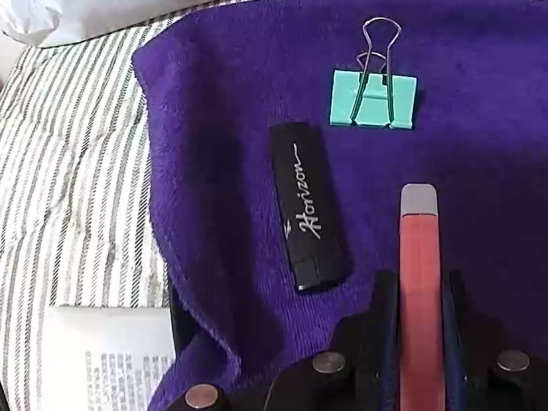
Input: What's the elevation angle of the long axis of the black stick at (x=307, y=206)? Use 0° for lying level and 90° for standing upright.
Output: 1°
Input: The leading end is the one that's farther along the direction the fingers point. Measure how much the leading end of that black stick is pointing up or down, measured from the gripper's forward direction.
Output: up by 45°
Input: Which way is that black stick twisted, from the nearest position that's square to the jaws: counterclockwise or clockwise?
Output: counterclockwise
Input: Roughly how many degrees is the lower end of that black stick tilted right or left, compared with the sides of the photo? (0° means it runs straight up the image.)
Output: right by 11°
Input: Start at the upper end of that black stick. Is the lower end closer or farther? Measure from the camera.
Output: closer
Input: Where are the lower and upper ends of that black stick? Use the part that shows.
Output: (x=325, y=291) and (x=293, y=121)
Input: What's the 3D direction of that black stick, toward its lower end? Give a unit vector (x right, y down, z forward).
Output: [0.12, 0.87, -0.48]
